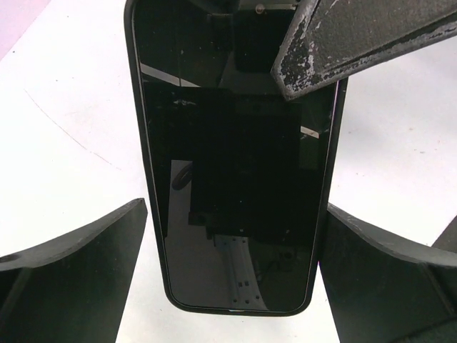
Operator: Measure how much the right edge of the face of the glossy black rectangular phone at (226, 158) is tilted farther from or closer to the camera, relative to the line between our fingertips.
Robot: 2° closer
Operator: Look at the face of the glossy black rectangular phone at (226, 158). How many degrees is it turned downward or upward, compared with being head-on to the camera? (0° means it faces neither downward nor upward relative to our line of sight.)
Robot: 18° down
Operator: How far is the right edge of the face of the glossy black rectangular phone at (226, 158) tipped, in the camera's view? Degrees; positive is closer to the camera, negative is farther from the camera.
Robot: 3
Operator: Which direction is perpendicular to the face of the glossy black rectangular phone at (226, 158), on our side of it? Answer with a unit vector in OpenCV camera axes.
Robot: (-0.04, 0.35, -0.94)
